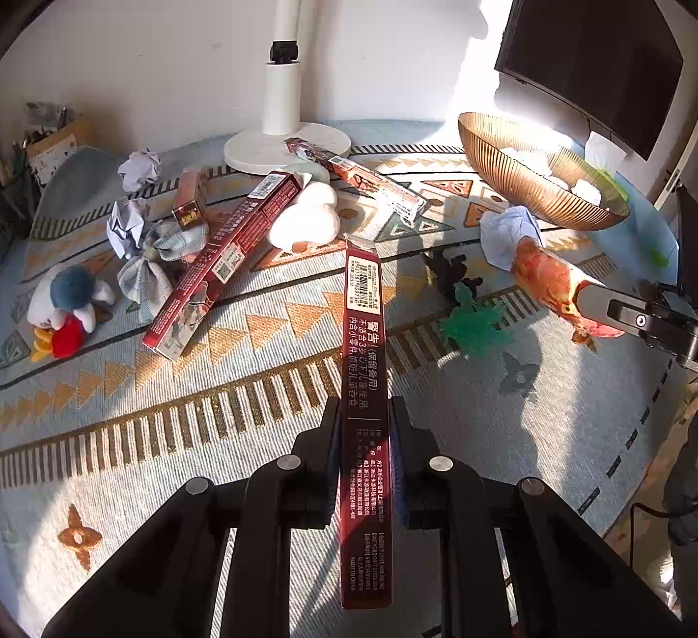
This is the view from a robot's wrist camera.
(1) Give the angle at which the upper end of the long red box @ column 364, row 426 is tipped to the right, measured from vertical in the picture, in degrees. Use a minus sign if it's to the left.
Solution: 0
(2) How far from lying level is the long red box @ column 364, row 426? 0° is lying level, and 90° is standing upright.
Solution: 2 degrees.
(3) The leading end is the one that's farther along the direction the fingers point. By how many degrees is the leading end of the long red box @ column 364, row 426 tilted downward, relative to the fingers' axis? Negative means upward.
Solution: -39
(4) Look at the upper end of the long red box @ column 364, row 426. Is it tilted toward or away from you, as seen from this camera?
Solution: Away.
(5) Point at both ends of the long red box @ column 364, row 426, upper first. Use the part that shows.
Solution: column 363, row 239 and column 366, row 609
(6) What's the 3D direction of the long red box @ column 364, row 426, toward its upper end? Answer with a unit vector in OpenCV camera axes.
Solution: (0.02, -0.79, 0.61)
